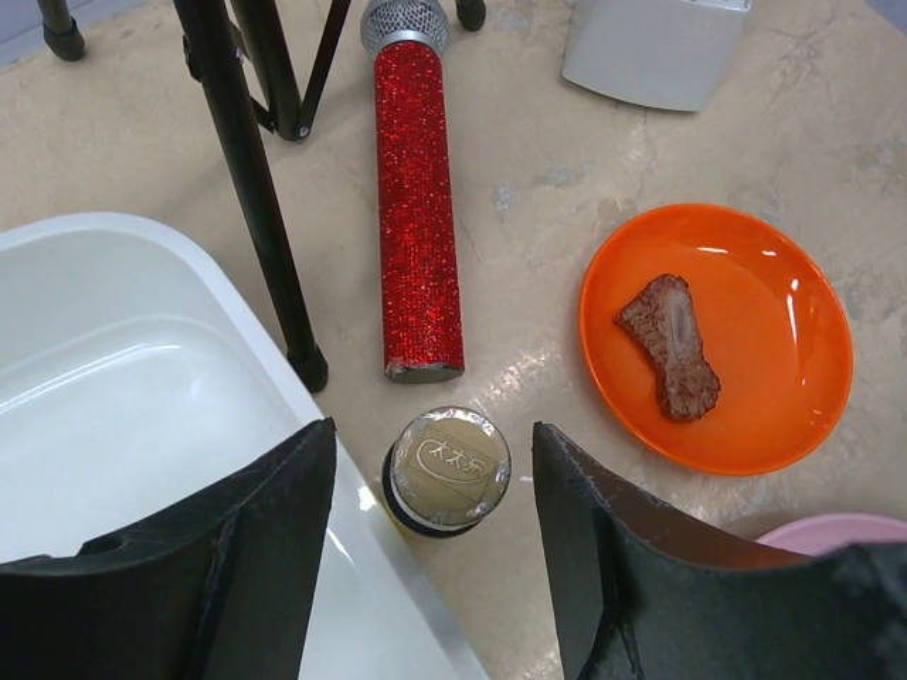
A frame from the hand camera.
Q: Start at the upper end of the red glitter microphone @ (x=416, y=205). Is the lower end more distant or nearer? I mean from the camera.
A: Nearer
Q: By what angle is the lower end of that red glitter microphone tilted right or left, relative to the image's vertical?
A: 3° right
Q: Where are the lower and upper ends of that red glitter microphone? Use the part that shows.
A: (x=425, y=382) and (x=405, y=0)
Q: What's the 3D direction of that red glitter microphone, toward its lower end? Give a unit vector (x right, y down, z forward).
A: (0.07, 0.96, -0.27)
